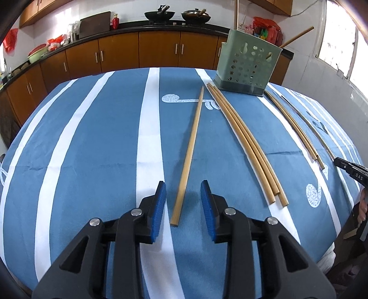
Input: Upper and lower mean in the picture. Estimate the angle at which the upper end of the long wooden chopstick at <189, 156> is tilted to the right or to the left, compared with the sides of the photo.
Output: 12 degrees right
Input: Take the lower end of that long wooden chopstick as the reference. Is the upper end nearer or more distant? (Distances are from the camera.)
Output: More distant
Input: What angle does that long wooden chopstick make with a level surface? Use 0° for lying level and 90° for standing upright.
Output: 0 degrees
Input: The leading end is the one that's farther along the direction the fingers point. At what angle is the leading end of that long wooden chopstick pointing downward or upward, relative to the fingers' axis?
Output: 33 degrees up
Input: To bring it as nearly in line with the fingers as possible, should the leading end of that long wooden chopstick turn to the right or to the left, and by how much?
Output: Turn it 13 degrees left
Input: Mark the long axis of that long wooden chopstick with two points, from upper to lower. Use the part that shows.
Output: <203, 86> and <173, 226>
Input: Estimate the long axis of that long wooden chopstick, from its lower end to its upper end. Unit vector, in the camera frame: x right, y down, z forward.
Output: [0.18, -0.73, 0.65]
